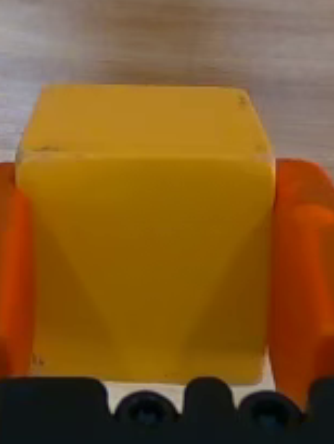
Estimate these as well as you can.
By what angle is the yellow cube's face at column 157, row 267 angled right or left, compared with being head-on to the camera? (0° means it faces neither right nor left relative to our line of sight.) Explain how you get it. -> Normal (right, down, forward): (0.00, 0.45, -0.89)
Result: 1° left.
